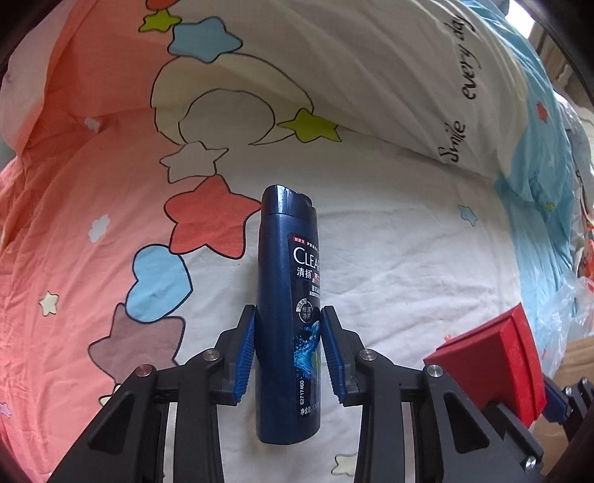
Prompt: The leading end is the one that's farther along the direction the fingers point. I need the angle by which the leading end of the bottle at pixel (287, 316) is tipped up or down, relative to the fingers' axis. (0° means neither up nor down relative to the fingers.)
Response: 55° up

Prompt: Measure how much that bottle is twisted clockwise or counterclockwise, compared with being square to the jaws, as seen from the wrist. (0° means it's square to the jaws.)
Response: 1° clockwise

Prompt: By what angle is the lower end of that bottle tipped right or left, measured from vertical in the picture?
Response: 1° left

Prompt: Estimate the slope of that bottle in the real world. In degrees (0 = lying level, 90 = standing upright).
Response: 1°

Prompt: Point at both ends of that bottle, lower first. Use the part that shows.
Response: (285, 444) and (289, 185)

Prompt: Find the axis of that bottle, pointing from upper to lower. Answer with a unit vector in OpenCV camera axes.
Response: (0.00, 0.92, -0.38)

